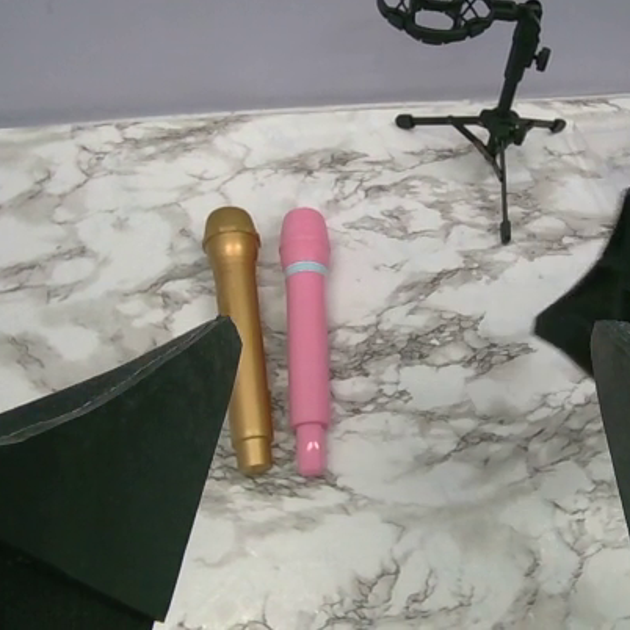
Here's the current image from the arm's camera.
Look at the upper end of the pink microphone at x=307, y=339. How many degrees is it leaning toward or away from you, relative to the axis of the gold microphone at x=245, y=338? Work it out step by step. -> Ends: upper x=302, y=209; lower x=313, y=476
Axis, lower to upper (right, down, forward): (-0.05, -0.90, 0.44)
Other ends: upper x=231, y=207; lower x=260, y=473
Other axis, lower to upper: (-0.16, -0.89, 0.43)
Result: 0°
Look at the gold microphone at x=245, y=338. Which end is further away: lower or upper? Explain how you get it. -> Ends: upper x=231, y=207; lower x=260, y=473
Axis, lower to upper (right, down, forward): (-0.16, -0.89, 0.43)
Result: Upper
